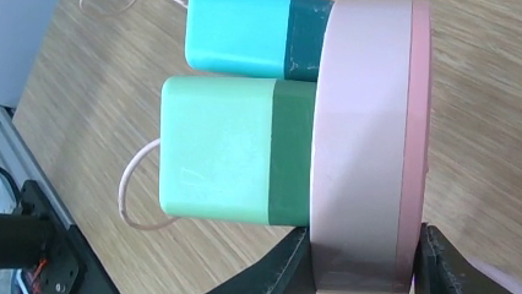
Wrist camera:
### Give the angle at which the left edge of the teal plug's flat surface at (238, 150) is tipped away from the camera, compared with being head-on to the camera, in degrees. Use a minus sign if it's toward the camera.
22

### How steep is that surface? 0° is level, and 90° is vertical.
31°.

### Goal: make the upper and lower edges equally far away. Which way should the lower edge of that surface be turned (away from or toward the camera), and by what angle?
Turn it 1° toward the camera.

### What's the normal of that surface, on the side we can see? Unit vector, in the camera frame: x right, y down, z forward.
x=-0.33, y=0.01, z=-0.95

